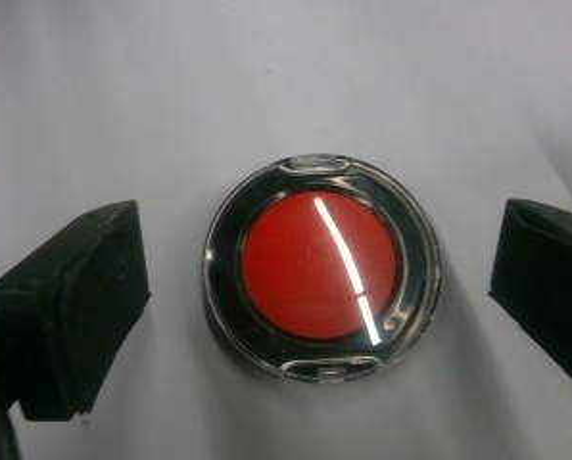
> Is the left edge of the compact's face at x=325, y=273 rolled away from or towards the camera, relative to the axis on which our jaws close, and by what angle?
0°
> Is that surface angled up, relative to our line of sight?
Yes
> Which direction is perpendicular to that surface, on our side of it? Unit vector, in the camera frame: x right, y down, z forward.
x=0.00, y=-0.33, z=-0.94
